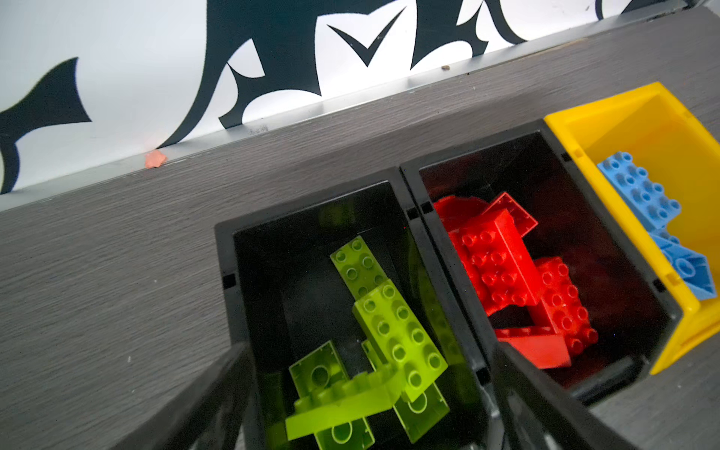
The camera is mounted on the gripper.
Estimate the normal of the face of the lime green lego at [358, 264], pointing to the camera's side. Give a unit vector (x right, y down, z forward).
[-0.21, -0.24, -0.95]
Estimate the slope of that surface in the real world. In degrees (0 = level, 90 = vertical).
15 degrees
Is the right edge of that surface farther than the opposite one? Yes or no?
no
